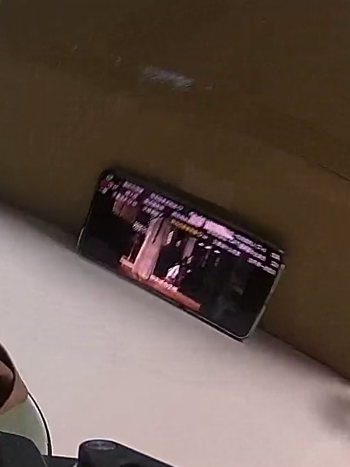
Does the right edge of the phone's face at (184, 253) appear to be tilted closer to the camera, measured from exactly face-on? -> yes
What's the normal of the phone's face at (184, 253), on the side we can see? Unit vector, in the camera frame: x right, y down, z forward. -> [-0.25, 0.07, -0.97]
